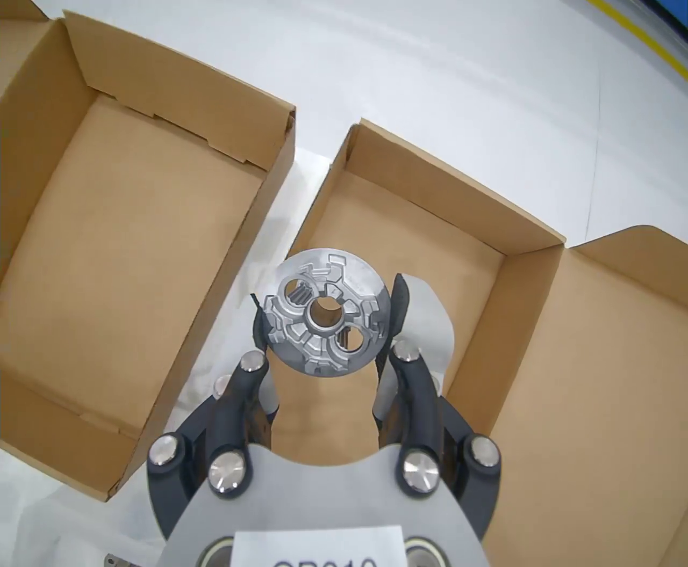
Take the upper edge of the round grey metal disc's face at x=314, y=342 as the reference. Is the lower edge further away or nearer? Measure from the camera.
Further away
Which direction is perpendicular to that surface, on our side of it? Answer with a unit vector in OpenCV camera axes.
x=0.00, y=0.09, z=-1.00
